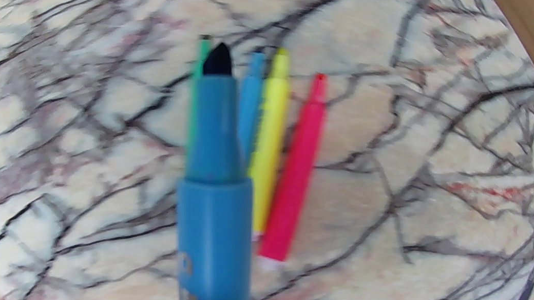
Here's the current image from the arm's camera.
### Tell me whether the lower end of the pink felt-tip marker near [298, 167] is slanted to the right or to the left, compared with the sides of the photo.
Left.

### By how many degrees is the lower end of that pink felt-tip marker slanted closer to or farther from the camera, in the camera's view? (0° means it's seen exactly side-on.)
16° closer.

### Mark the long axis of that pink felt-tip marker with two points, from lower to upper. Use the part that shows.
[270, 259] and [322, 74]

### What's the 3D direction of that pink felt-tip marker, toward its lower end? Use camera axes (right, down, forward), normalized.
[-0.28, 0.92, -0.28]

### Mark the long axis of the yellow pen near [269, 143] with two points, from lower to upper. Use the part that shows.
[254, 237] and [280, 48]

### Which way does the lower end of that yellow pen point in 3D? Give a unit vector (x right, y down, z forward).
[-0.13, 0.95, -0.28]

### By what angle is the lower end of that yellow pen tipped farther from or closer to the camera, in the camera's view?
19° closer.

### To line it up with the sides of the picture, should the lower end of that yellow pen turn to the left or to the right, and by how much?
Turn it 8° right.

